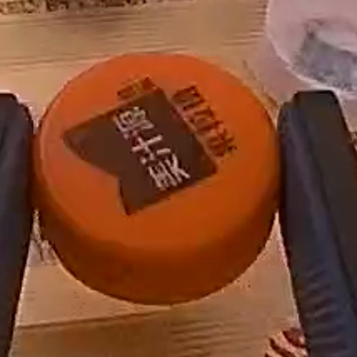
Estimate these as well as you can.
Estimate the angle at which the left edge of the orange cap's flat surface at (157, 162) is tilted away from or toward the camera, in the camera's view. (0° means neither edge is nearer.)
0 degrees
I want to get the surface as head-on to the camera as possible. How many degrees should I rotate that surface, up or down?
Turn it down by 30 degrees
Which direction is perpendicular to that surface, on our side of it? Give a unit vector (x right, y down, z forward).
(0.02, -0.48, -0.88)
